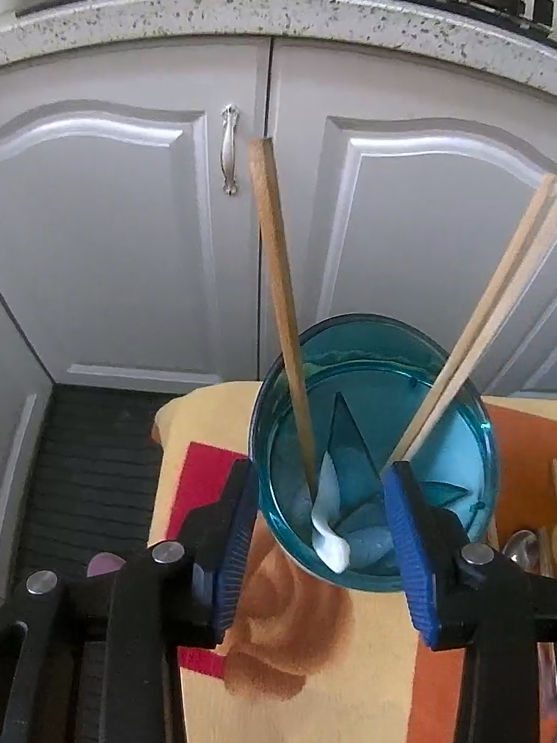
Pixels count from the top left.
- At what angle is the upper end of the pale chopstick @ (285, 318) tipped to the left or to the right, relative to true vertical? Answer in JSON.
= {"direction": "left", "degrees": 13}
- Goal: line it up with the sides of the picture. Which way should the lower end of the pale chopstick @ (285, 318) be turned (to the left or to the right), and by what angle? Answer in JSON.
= {"turn": "left", "degrees": 9}
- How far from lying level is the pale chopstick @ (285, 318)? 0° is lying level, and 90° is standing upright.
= 65 degrees
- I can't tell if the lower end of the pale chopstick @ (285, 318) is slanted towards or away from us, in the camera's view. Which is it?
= away
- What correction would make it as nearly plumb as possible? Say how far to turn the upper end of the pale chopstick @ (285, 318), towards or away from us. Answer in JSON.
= {"turn": "towards", "degrees": 22}
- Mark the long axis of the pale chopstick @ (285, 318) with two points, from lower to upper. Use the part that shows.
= (315, 498) and (259, 138)
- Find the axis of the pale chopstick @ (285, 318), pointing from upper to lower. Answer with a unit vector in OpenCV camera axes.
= x=0.15, y=0.82, z=0.55
